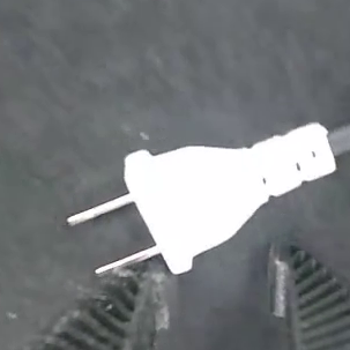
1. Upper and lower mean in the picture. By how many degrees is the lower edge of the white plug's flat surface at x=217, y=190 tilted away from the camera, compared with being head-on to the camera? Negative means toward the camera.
24
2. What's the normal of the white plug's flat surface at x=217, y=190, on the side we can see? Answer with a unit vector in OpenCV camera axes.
(0.04, 0.37, -0.93)
